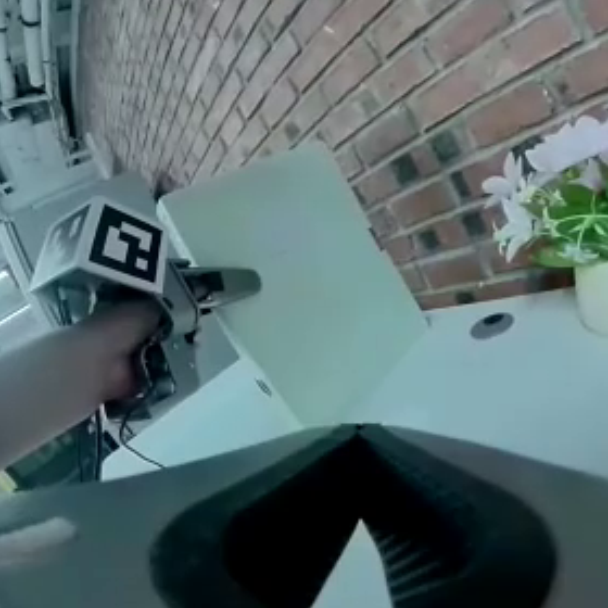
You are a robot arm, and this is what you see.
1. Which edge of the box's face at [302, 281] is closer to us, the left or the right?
left
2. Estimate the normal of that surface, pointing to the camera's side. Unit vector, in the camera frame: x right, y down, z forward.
[0.44, -0.05, -0.90]
